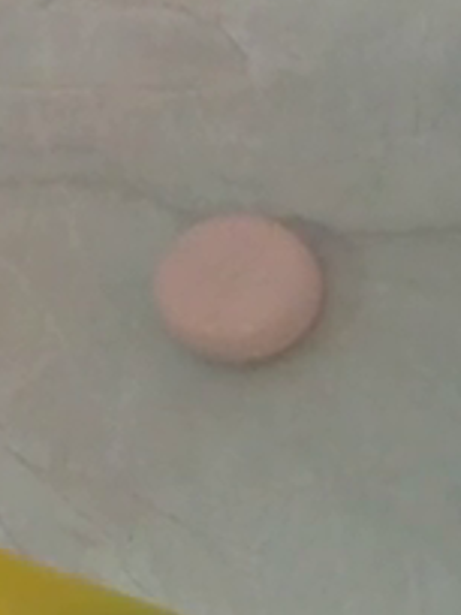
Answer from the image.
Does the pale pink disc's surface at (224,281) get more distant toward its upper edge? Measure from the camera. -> Yes
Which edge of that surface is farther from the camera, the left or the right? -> Left
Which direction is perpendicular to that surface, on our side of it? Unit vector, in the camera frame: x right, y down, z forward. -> [-0.29, -0.43, -0.86]
